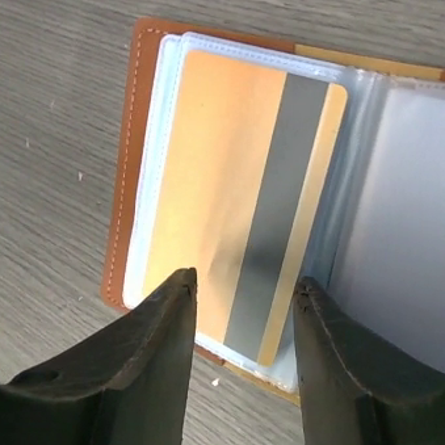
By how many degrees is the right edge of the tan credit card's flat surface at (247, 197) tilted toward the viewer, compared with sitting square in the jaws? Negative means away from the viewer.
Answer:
29
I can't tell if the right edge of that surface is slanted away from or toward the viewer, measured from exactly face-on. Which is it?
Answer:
Toward the viewer
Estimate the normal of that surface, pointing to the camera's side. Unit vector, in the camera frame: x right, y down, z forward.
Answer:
(-0.54, 0.13, -0.83)
